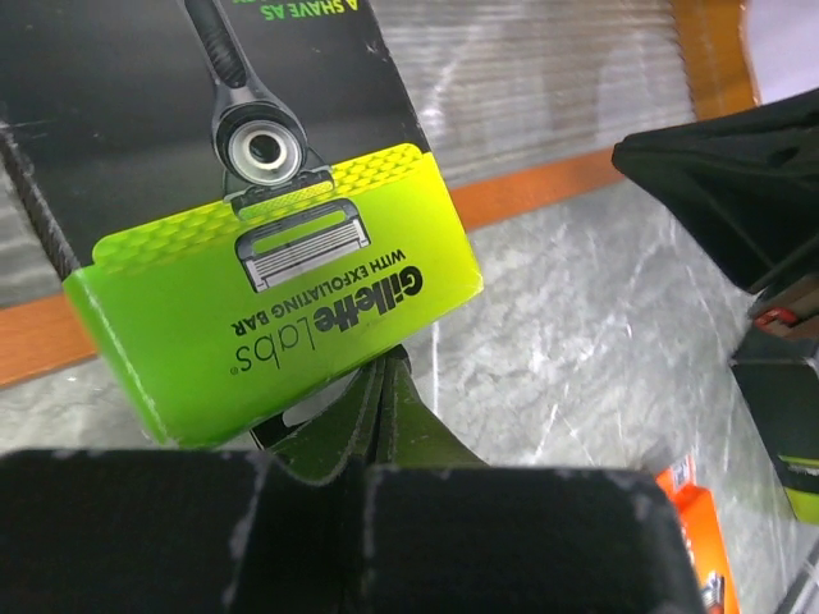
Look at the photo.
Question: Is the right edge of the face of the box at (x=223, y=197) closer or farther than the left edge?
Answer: farther

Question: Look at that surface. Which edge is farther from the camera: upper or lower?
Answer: upper

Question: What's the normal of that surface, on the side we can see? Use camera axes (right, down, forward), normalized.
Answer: [0.53, -0.12, -0.84]

